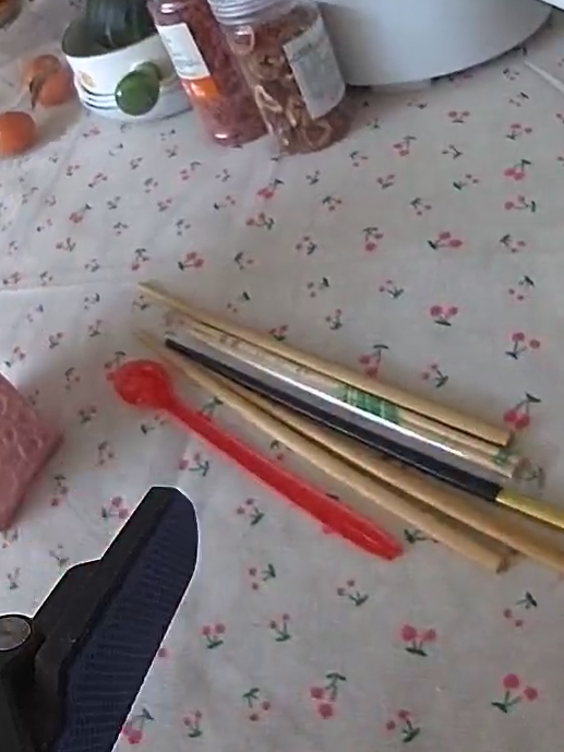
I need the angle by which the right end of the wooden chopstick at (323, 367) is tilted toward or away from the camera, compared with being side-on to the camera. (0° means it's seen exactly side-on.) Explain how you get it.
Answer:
Ends: right (510, 441); left (138, 288)
Axis, left to right (right, down, forward): [0.76, 0.33, -0.56]
Result: Toward by 35 degrees
